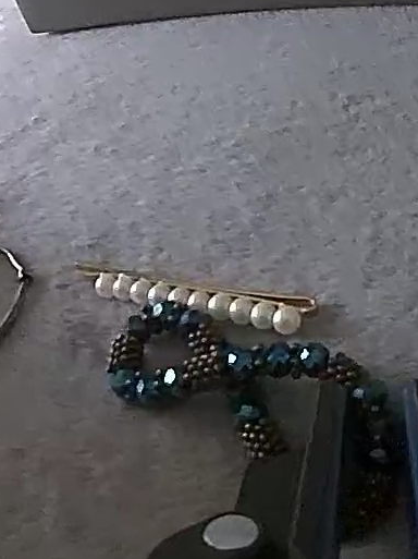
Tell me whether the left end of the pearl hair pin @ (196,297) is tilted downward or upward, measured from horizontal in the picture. up
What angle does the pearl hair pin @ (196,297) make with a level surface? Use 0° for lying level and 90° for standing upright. 1 deg
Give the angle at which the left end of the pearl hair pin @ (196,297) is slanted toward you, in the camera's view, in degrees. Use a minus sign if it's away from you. -35
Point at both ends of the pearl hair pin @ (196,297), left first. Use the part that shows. (75,275) and (317,318)
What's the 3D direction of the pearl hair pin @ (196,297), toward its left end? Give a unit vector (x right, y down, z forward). (-0.83, -0.13, 0.54)
